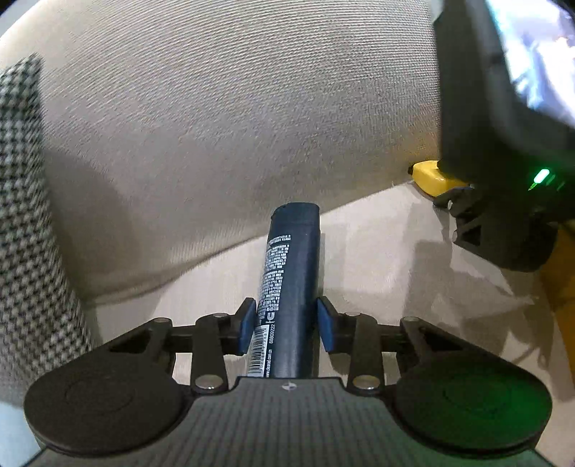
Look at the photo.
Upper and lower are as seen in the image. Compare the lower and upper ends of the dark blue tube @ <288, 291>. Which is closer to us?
Lower.
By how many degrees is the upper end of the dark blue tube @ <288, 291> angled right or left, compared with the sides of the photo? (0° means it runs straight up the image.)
5° right.
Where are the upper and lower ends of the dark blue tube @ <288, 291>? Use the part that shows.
<295, 201> and <280, 380>
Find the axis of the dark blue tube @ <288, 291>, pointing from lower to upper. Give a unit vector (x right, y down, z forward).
(0.08, -0.85, 0.52)
